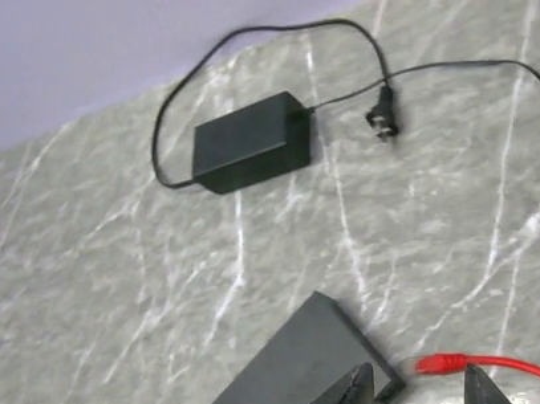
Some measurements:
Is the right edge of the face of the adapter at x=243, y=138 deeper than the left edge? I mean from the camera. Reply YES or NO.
NO
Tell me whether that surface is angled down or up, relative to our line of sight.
up
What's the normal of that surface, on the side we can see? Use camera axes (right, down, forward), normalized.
(-0.62, -0.39, -0.68)
